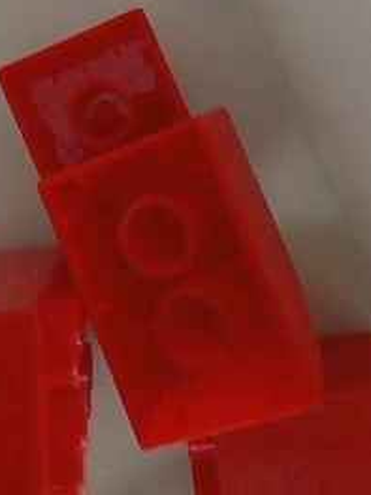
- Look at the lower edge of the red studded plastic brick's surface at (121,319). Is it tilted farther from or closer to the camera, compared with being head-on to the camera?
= Farther.
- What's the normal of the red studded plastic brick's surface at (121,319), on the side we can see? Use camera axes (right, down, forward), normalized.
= [0.00, 0.14, -0.99]
